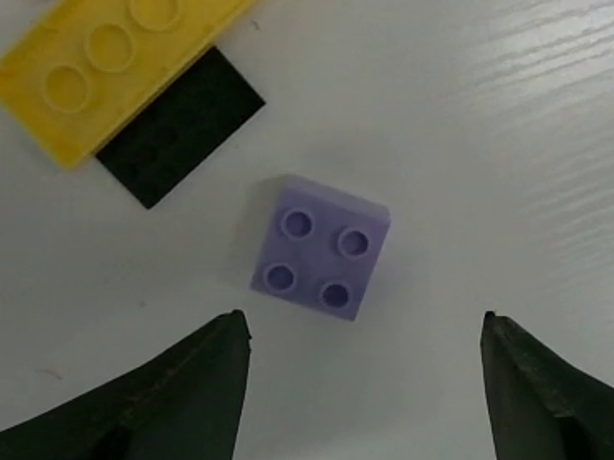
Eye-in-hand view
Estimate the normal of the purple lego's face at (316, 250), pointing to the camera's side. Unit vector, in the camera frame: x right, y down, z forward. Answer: (-0.07, 0.26, -0.96)
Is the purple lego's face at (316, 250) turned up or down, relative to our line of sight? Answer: down
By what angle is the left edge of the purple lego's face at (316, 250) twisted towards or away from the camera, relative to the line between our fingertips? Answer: 3° towards the camera
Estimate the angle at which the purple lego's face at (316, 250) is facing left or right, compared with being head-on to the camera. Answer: 3° left
